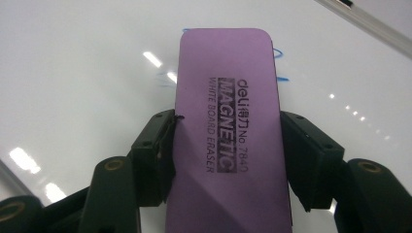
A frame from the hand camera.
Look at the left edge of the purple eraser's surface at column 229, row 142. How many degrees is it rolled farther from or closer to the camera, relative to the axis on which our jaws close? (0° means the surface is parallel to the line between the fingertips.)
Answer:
Farther by 2 degrees.
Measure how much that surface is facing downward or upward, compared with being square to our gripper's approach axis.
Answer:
Up by 33 degrees.
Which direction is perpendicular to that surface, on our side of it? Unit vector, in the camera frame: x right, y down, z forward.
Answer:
(-0.03, -0.26, -0.97)
